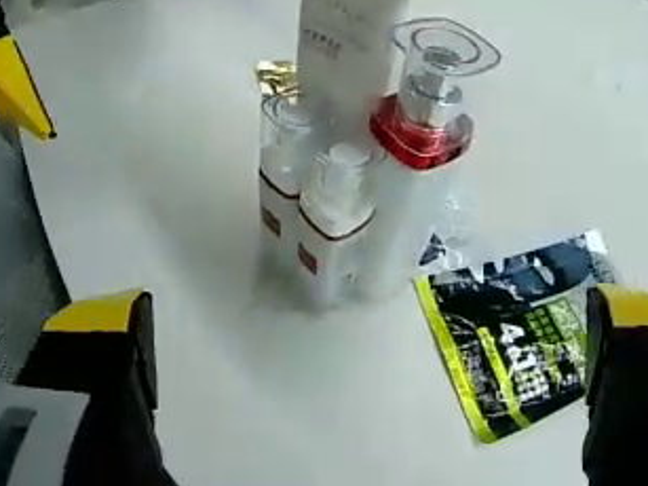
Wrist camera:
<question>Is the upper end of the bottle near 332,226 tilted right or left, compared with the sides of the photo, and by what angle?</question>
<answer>Right by 7°.</answer>
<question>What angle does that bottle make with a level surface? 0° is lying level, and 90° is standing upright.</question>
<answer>82°.</answer>
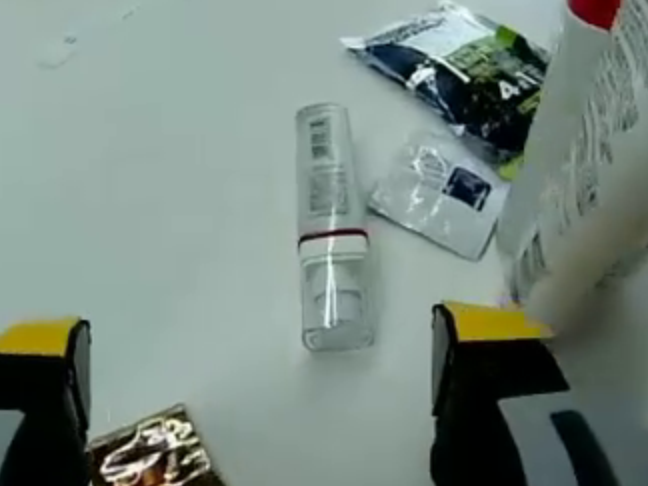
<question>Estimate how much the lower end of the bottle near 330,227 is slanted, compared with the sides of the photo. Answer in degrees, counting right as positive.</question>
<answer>4</answer>
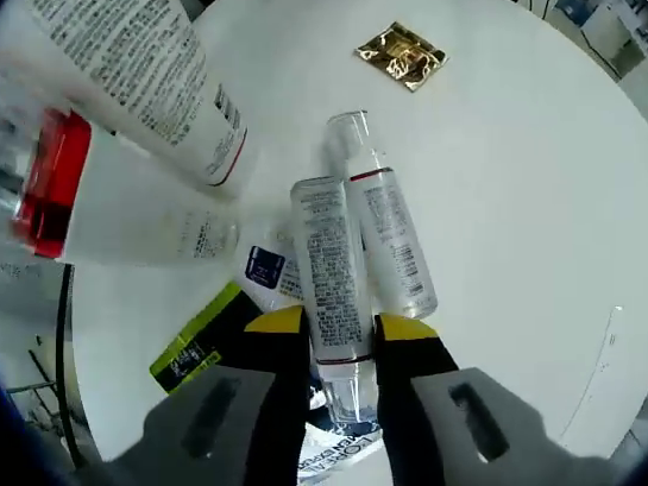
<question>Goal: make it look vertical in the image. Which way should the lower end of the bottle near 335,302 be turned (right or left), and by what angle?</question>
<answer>Turn it left by 10°.</answer>
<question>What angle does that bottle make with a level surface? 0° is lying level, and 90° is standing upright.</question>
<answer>4°.</answer>
